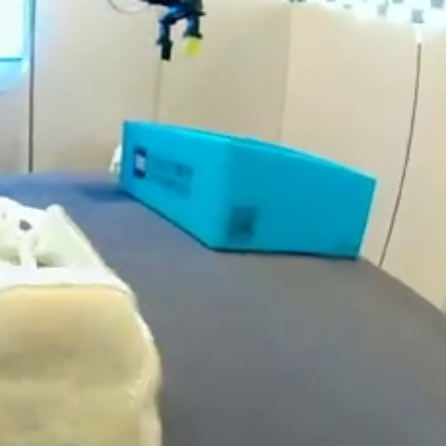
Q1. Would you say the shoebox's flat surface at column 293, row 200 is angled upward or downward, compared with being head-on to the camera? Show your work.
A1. Normal (right, down, forward): (0.52, 0.29, -0.80)
Result: Downward

